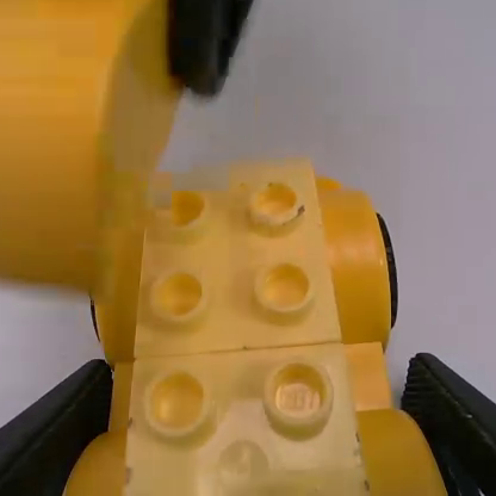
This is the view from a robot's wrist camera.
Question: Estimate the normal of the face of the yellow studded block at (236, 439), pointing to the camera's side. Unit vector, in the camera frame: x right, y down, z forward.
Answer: [-0.07, -0.46, -0.88]

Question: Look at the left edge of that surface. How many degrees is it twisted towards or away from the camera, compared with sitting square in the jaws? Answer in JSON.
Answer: {"direction": "away", "degrees": 2}

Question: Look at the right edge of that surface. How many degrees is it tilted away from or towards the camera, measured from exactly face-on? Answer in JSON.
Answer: {"direction": "towards", "degrees": 5}

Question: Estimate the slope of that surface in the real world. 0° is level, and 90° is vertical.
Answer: 4 degrees

